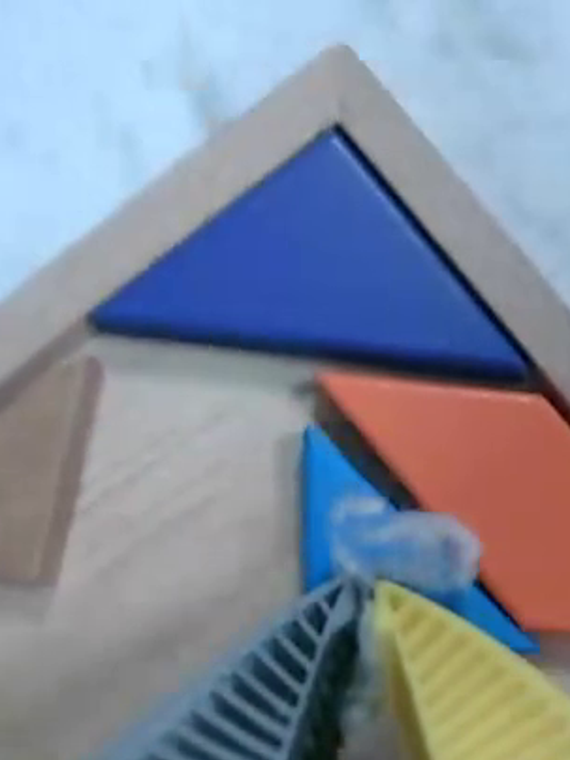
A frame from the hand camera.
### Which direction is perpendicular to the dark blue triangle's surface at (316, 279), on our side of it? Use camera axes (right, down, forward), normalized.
(-0.13, -0.20, -0.97)

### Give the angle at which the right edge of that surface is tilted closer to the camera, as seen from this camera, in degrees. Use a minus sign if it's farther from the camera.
6

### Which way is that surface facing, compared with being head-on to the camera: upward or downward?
Up

